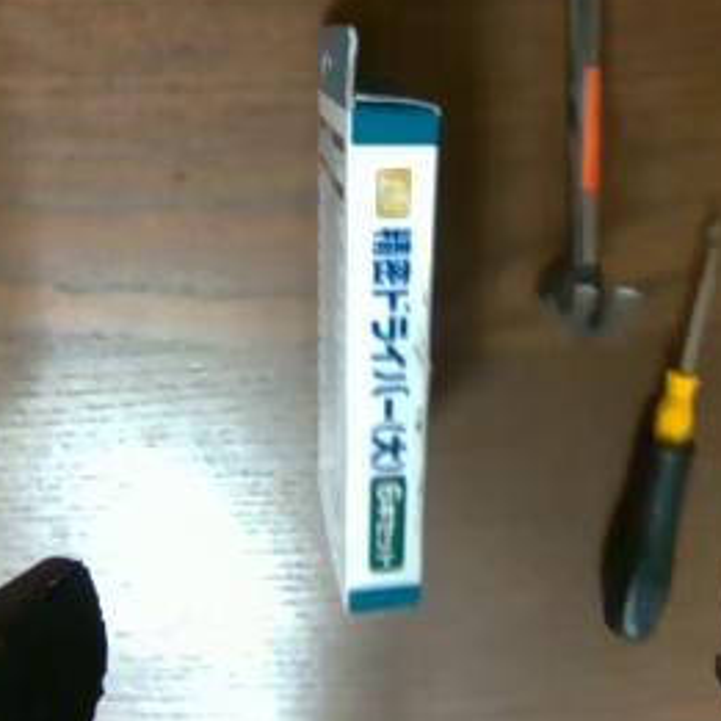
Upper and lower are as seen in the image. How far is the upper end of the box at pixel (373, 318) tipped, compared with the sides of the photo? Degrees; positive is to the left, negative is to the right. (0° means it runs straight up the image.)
-1
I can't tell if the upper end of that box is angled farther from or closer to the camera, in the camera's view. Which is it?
Closer
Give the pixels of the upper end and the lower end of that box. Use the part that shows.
(377, 29) and (370, 611)
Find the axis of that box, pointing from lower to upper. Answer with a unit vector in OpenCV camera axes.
[0.01, -0.95, -0.32]
